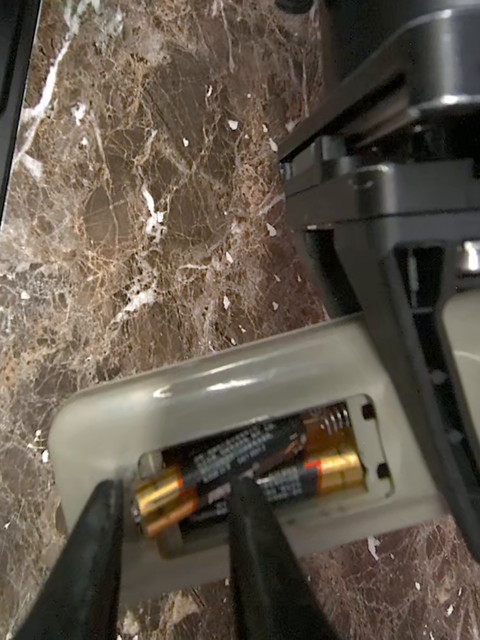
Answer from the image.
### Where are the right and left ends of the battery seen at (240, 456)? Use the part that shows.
(348, 410) and (132, 504)

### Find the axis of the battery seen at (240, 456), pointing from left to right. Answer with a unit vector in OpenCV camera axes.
(0.91, -0.34, 0.24)

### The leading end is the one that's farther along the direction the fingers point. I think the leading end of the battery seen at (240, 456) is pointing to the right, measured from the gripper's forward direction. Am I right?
Yes.

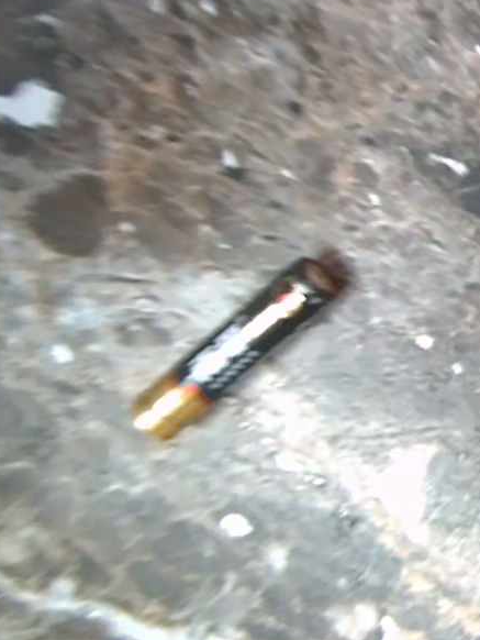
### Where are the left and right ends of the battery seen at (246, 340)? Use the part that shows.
(140, 433) and (339, 257)

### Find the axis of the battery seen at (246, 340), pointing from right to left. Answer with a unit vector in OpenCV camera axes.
(-0.67, 0.62, 0.41)

